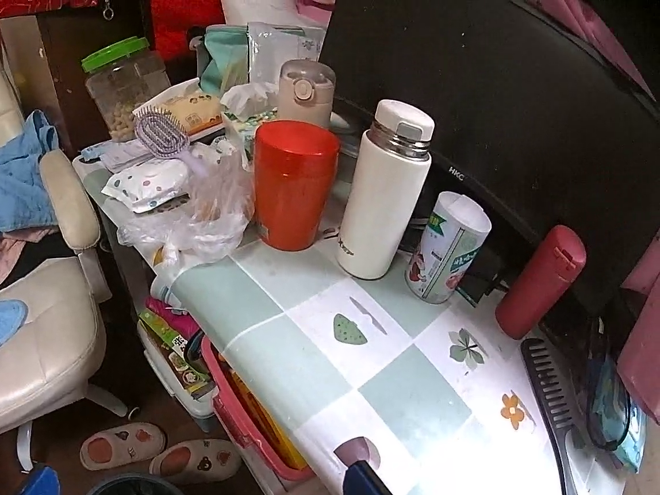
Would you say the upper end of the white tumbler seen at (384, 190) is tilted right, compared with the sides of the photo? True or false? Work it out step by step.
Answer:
Ends: upper (406, 103); lower (355, 277)
Result: True.
